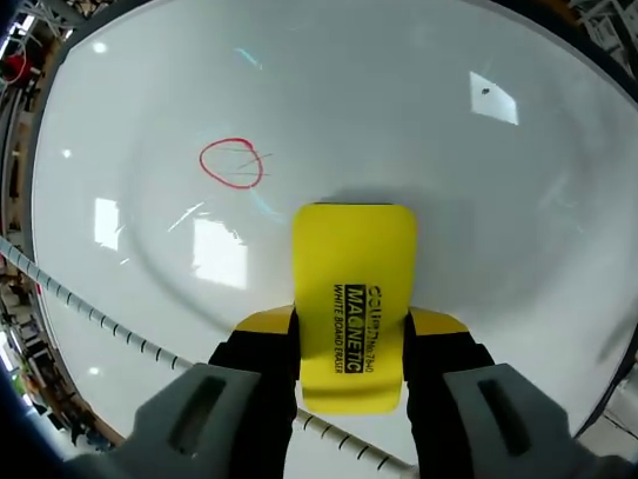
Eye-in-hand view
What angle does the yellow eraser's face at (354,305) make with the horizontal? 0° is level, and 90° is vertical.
1 deg
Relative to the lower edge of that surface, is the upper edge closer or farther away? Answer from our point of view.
closer
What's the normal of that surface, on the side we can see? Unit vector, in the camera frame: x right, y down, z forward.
x=-0.11, y=0.13, z=-0.99
